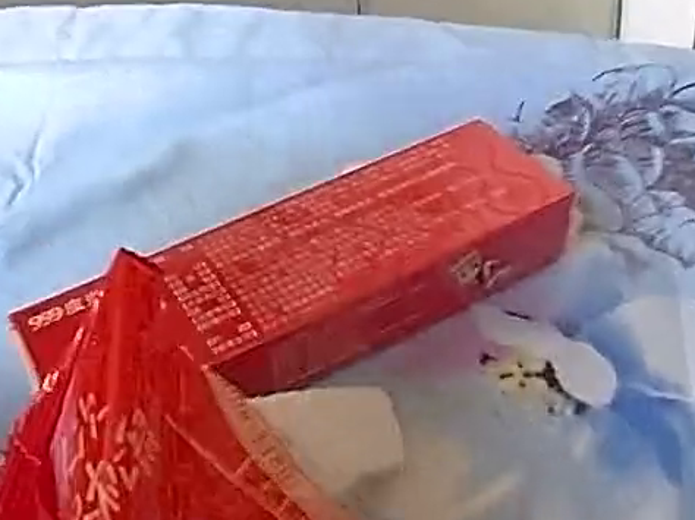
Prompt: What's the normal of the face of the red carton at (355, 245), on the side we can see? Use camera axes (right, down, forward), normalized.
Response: x=-0.03, y=-0.72, z=-0.69

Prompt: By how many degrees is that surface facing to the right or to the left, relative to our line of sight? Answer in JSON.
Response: {"direction": "left", "degrees": 2}

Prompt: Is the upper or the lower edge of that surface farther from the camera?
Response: upper

